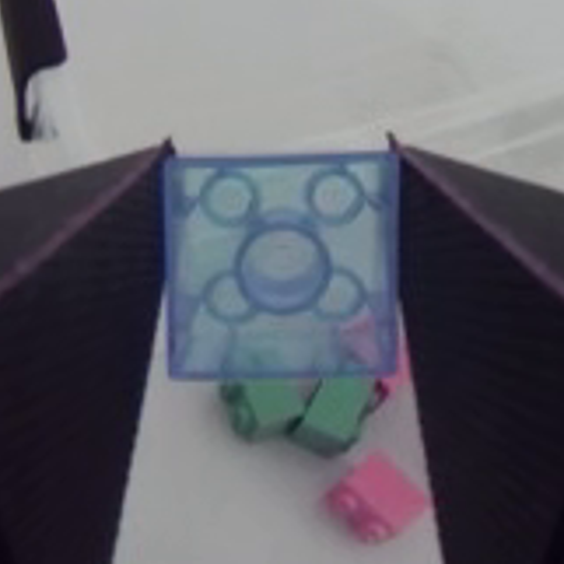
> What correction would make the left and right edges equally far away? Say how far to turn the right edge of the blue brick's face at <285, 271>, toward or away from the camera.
Turn it 1° toward the camera
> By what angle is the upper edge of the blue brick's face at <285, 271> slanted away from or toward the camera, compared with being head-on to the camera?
8° toward
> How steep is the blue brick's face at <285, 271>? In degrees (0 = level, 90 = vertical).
35°
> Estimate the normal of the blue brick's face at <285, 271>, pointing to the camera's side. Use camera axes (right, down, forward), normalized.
[0.01, 0.15, -0.99]
